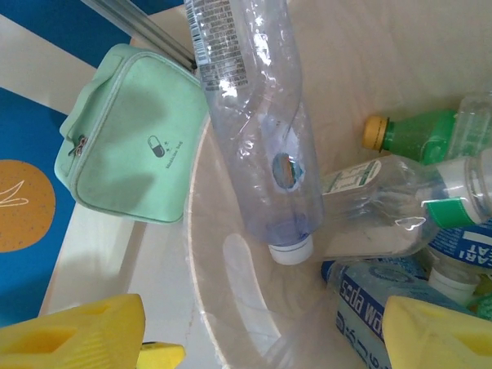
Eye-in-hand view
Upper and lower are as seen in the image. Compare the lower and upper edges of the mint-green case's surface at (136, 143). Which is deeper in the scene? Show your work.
Normal (right, down, forward): x=0.68, y=0.37, z=-0.63
Result: Lower.
